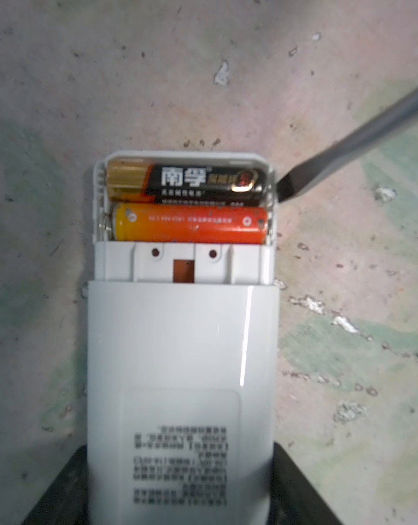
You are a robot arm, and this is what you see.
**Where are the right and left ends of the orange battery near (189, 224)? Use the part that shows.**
(267, 226) and (112, 222)

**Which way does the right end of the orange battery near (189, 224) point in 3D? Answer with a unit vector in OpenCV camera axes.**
x=1.00, y=0.03, z=0.09

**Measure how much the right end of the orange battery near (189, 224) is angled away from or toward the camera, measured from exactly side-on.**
Away from the camera by 1°

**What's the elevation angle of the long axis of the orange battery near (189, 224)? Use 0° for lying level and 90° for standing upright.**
1°

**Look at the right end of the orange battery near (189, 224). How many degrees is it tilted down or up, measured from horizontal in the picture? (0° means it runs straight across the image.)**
Down by 1°

